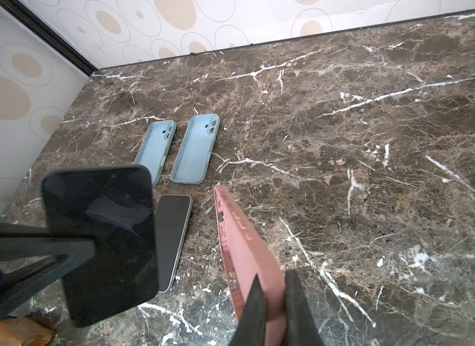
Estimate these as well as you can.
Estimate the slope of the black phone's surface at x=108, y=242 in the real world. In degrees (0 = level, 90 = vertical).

67°

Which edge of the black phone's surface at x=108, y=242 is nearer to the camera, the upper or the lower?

The upper edge

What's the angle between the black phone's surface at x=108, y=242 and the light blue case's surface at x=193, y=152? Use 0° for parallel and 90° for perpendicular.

68°

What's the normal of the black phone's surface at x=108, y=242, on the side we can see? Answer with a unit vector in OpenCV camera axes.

[0.46, 0.28, -0.84]

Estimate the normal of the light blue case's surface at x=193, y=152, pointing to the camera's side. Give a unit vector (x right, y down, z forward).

[-0.42, -0.40, -0.81]

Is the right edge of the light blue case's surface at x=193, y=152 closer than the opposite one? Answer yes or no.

Yes

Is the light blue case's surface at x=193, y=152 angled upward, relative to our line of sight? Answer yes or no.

Yes

